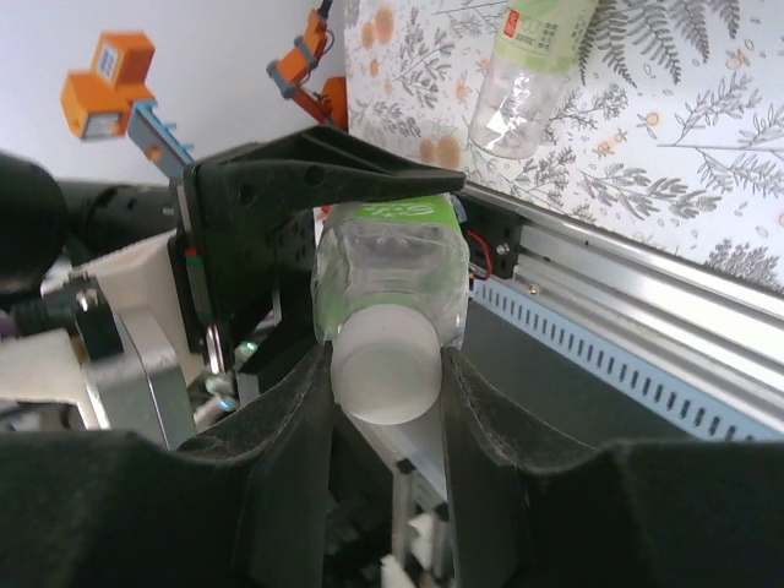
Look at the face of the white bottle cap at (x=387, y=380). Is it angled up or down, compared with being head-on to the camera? down
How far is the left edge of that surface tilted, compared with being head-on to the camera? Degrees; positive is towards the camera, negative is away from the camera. 1
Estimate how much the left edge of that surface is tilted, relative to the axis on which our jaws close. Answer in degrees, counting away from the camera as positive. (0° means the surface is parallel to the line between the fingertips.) -2
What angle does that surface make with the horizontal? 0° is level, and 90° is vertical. 59°
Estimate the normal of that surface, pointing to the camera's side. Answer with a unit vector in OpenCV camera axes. x=0.02, y=0.33, z=-0.94
